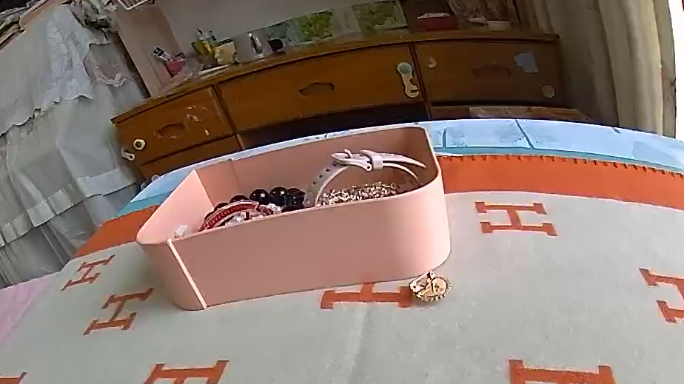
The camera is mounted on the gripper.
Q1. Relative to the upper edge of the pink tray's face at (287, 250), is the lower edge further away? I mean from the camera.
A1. Yes.

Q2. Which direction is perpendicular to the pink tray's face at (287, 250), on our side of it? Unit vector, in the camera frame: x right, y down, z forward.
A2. (-0.07, 0.39, -0.92)

